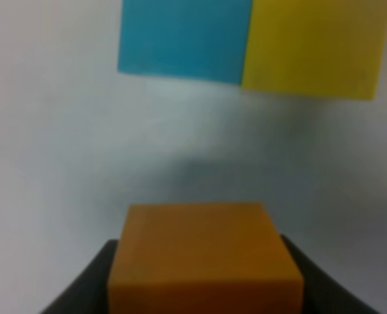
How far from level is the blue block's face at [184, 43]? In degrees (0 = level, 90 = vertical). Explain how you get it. Normal (right, down, forward): (-0.08, 0.16, -0.98)
Up: (-0.09, 0.12, -0.99)
Result: 2°
